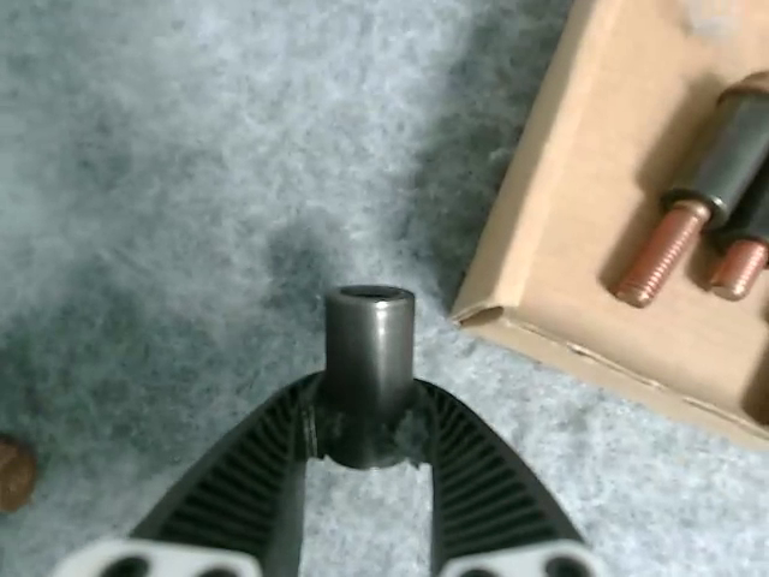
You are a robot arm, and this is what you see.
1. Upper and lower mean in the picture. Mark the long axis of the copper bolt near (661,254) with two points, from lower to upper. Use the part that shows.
(628,304) and (696,200)
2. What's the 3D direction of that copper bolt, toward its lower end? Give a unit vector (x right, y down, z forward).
[-0.58, 0.81, -0.11]
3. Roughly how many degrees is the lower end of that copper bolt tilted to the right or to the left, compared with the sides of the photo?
33° to the left
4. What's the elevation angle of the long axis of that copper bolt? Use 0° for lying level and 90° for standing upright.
4°
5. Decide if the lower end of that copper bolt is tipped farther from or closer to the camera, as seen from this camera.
closer to the camera
